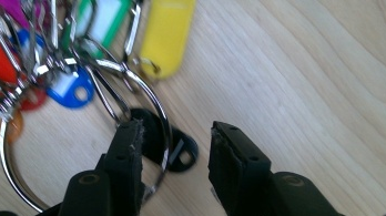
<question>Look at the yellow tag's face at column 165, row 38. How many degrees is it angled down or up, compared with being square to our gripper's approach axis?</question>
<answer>Up by 16°.</answer>
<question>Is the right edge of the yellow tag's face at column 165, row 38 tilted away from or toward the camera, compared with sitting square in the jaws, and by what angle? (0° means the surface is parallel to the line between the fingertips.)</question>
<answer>Toward by 4°.</answer>
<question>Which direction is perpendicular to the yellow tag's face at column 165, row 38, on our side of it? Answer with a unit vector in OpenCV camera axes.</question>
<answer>[0.09, -0.07, -0.99]</answer>
